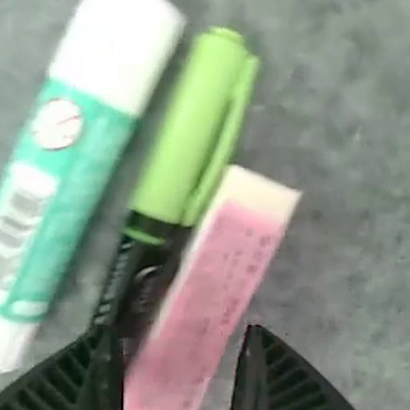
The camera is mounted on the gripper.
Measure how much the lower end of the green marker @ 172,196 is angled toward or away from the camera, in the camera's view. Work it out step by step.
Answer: Ends: lower 108,348; upper 239,34
Axis, upper to lower (right, down, forward): (-0.39, 0.92, 0.00)
Result: 1° away
